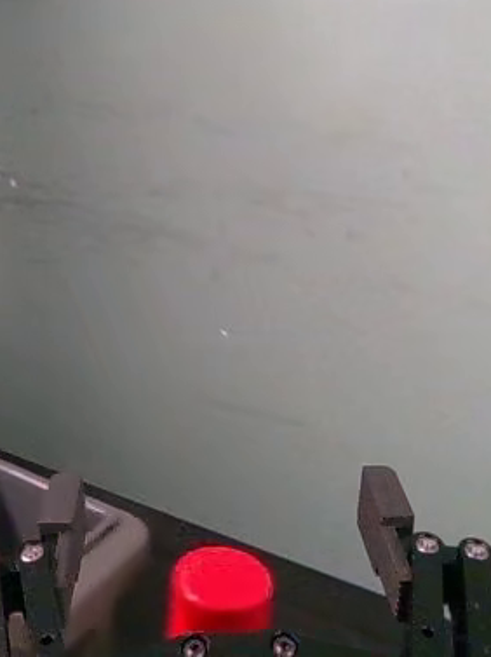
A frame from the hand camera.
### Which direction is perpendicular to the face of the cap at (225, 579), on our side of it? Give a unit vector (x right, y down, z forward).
[0.07, -0.91, -0.40]

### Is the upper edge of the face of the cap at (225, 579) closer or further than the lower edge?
Further.

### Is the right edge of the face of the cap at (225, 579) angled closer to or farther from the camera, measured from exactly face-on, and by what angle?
Farther from the camera by 5 degrees.

